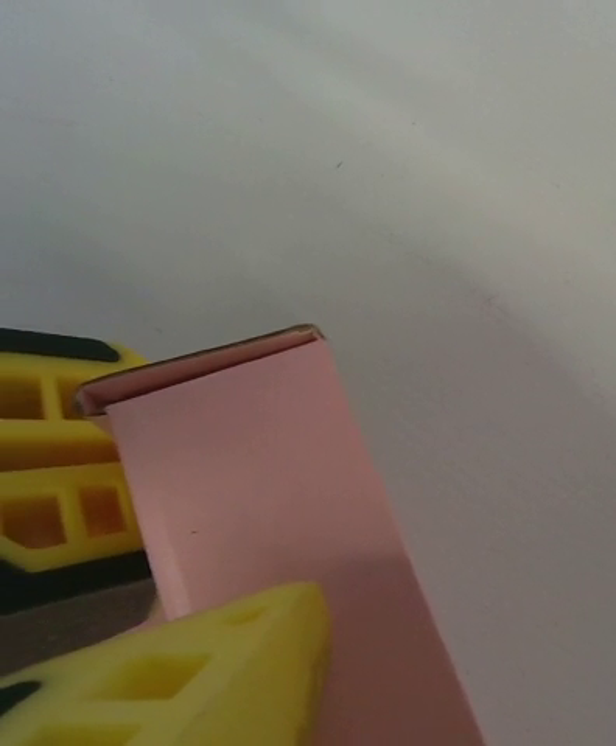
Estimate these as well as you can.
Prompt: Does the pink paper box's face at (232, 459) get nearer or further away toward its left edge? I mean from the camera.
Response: further away

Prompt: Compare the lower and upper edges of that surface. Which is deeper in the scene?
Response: the upper edge

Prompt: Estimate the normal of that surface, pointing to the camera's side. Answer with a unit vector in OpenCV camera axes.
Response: (-0.09, -0.29, -0.95)

